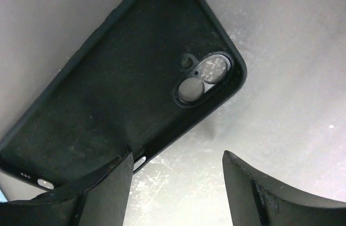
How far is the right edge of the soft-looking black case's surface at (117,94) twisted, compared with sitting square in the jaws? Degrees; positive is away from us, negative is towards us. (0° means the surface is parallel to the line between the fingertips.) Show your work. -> Normal (right, down, forward): [0.17, 0.52, -0.84]
Line between the fingertips: [1.00, -0.01, -0.03]
Result: 11
